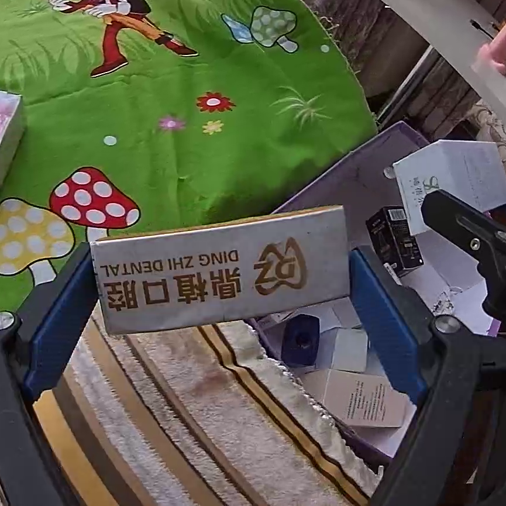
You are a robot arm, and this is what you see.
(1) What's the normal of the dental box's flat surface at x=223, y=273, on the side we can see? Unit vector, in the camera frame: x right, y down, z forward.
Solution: (0.16, 0.14, -0.98)
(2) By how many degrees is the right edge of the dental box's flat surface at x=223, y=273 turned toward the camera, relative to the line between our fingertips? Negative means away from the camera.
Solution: -4
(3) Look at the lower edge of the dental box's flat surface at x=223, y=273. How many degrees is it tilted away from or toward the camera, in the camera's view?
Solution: 11 degrees away
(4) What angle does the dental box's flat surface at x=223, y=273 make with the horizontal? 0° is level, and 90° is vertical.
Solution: 32 degrees
